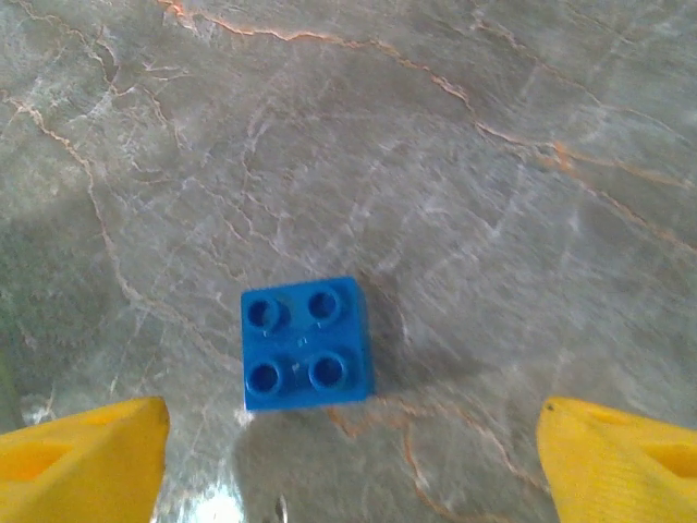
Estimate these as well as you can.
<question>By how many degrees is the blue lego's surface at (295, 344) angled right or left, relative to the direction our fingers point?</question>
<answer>left by 14°</answer>
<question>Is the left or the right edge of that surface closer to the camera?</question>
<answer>right</answer>
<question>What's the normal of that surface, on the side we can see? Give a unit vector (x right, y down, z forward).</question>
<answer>[-0.19, -0.28, -0.94]</answer>
